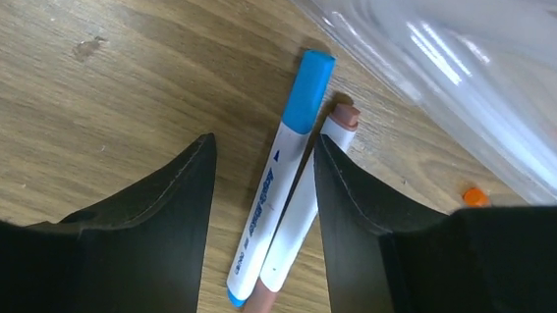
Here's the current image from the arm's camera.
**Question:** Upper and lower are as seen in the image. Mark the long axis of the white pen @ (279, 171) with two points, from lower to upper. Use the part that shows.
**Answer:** (232, 305) and (321, 52)

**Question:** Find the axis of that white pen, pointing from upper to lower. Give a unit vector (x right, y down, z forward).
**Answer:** x=-0.29, y=0.84, z=0.45

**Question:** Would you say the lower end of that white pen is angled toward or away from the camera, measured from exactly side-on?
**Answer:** away from the camera

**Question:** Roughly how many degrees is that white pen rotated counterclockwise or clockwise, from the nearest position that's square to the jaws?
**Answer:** 20 deg clockwise

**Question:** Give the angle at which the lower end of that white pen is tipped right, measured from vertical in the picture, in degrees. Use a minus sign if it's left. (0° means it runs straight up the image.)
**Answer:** -19

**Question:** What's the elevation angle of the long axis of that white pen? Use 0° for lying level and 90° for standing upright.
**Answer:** 0 deg

